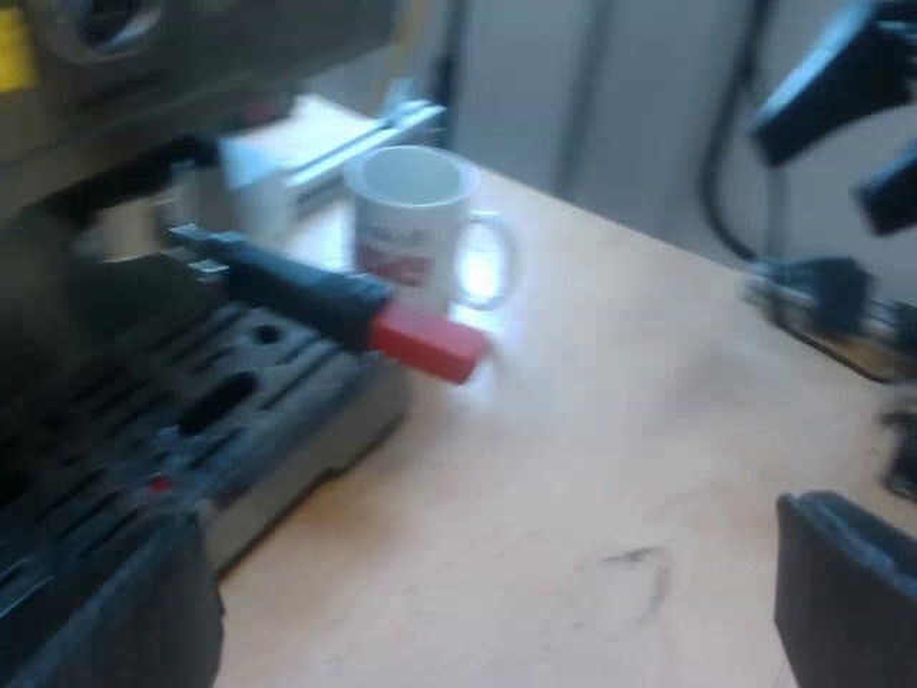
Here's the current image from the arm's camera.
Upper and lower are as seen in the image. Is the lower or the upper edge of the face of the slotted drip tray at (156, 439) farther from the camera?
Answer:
the upper edge
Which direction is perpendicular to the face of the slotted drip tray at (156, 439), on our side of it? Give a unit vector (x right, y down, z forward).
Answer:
[0.09, -0.77, -0.64]
